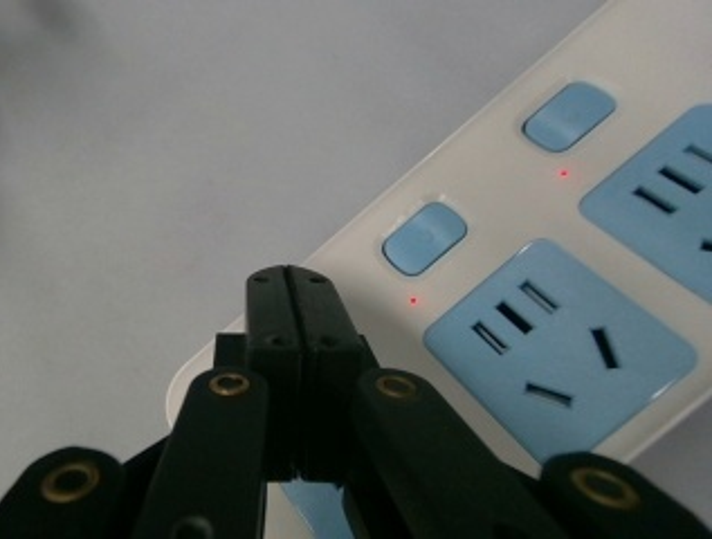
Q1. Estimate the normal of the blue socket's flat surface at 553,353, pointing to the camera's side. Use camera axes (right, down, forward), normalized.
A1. [-0.14, -0.34, -0.93]

